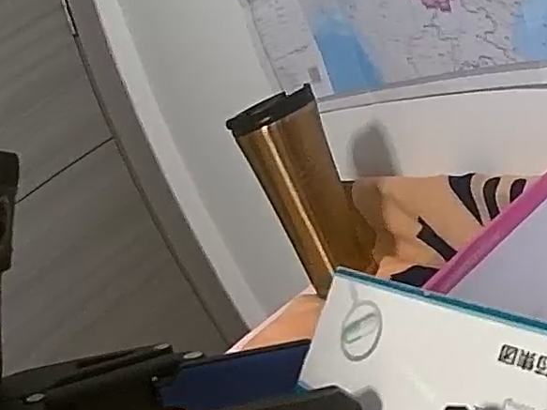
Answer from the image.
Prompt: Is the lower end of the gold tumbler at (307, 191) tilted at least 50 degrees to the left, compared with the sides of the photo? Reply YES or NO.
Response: NO

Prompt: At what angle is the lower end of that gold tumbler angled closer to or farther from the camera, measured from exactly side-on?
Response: farther from the camera by 20 degrees

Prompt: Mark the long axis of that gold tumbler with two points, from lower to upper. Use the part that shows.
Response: (354, 282) and (265, 99)

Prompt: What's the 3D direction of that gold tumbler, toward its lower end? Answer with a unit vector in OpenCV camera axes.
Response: [0.46, 0.83, 0.32]

